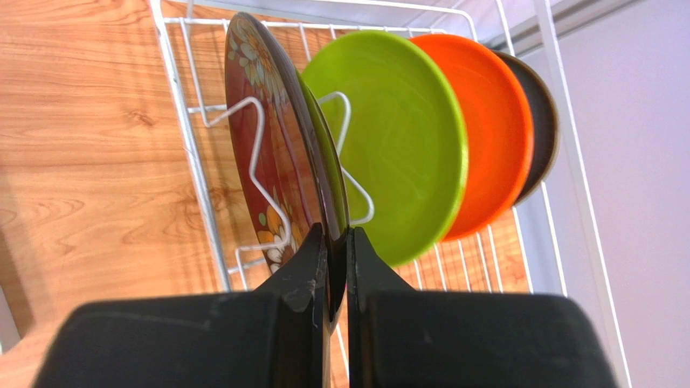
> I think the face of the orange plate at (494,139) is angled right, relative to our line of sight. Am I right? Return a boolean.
False
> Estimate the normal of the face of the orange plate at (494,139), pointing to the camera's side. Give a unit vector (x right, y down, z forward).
x=-0.62, y=0.14, z=-0.77
